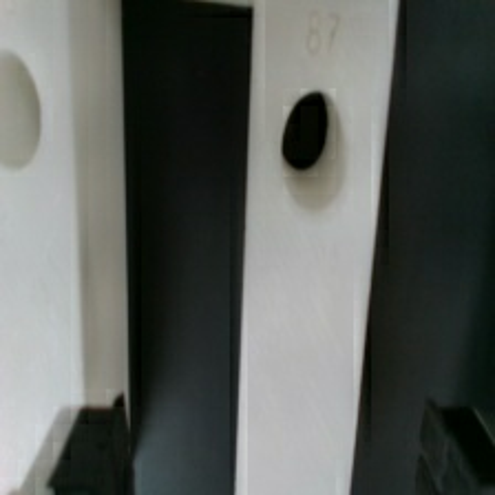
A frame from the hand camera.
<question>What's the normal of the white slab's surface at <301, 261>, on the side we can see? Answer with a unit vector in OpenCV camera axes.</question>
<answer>(-0.05, 0.28, -0.96)</answer>
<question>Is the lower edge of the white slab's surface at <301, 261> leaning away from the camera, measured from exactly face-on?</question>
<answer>Yes.</answer>
